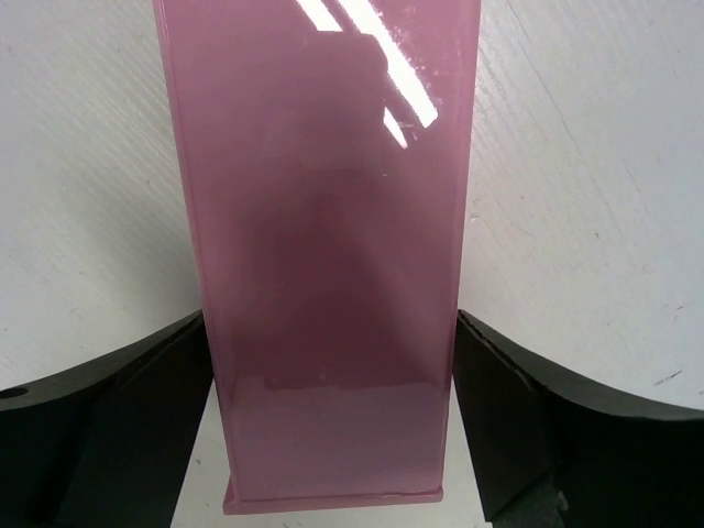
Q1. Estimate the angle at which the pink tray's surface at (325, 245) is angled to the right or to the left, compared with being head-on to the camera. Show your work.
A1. Normal (right, down, forward): x=0.08, y=0.36, z=-0.93
Result: right by 2 degrees

